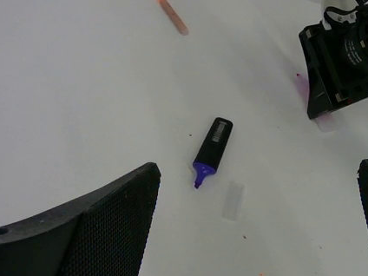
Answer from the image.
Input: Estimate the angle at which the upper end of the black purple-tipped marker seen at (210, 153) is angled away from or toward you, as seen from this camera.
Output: away by 32 degrees
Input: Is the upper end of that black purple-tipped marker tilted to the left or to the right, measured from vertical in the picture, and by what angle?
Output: right by 24 degrees
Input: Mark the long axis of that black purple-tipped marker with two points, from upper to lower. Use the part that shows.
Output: (225, 119) and (195, 187)
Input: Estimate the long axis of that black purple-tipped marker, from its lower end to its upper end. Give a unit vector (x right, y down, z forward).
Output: [0.38, -0.76, 0.53]
